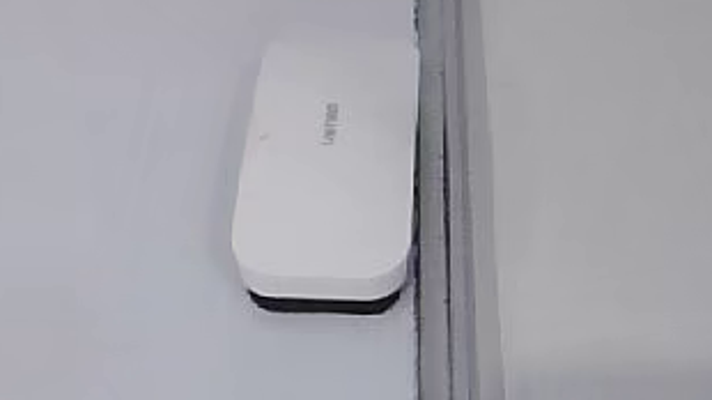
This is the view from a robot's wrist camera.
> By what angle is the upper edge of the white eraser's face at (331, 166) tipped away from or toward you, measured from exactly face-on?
Away by 48 deg
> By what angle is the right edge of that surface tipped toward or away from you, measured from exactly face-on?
Toward by 2 deg
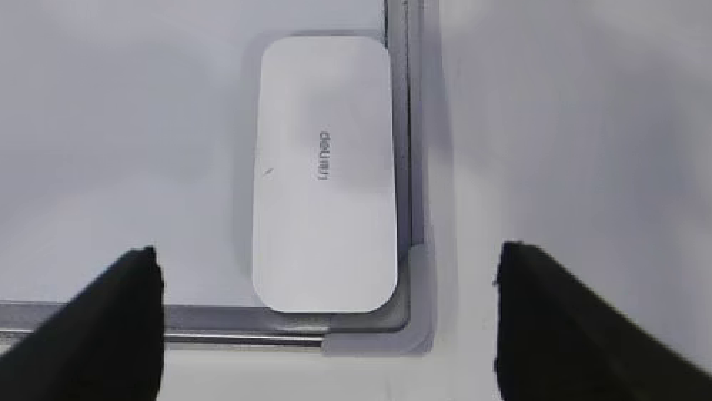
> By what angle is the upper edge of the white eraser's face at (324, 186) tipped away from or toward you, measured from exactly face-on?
Away by 23 deg
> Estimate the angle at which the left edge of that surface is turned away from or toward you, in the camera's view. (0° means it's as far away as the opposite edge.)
Away by 4 deg
